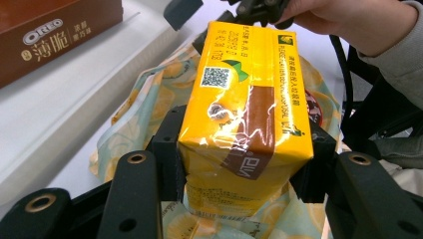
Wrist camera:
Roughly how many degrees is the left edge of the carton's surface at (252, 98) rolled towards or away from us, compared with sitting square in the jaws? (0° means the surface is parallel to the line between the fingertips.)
Towards us by 3 degrees

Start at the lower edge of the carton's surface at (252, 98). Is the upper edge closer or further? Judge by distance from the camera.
Further

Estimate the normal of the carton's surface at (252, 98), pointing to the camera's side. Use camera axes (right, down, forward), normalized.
(0.05, -0.51, -0.86)

